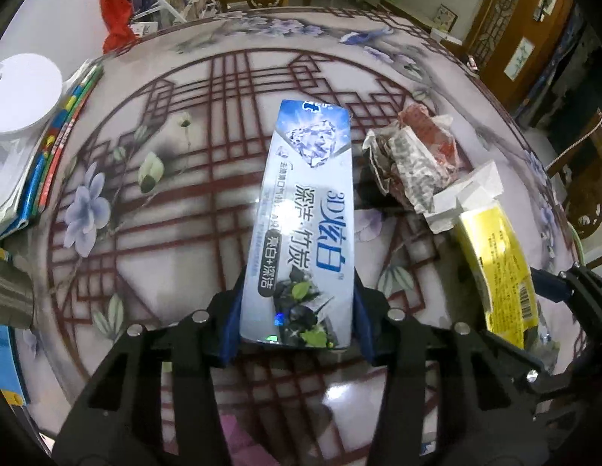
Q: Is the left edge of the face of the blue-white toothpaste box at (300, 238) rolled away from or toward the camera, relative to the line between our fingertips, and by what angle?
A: Toward by 3°
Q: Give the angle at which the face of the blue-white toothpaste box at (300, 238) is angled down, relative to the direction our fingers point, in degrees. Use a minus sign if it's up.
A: -41
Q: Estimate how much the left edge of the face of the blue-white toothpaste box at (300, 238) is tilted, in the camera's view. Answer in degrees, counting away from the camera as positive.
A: -4
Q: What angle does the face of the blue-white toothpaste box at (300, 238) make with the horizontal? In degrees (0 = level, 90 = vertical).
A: 2°
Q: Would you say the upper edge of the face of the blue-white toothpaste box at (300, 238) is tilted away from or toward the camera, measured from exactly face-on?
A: Away
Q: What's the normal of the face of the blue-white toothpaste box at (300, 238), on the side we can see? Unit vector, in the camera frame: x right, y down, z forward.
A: x=0.07, y=-0.36, z=-0.93
